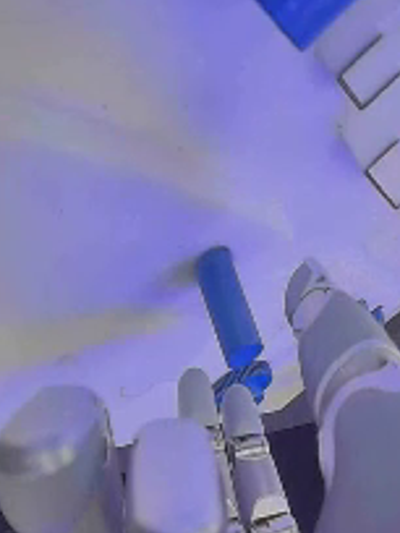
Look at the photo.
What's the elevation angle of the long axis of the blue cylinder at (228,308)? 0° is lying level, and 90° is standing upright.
88 deg
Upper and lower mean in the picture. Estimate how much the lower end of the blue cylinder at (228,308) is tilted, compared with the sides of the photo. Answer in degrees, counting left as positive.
-19
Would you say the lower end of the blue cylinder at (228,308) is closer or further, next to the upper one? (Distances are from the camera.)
Closer
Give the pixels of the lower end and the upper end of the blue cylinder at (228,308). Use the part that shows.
(248,364) and (208,250)
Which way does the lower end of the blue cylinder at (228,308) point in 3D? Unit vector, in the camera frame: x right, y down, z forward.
x=0.31, y=0.74, z=-0.60
